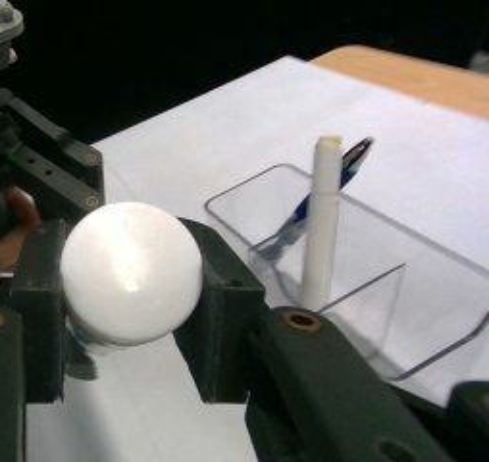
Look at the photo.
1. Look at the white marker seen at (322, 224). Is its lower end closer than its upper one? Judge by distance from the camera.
No.
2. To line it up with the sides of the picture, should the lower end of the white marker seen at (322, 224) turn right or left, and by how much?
Turn it 5 degrees right.
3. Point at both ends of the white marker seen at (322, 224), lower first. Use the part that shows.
(313, 309) and (330, 137)
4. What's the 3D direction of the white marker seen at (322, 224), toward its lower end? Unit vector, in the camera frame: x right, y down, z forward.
[-0.03, 0.94, 0.35]
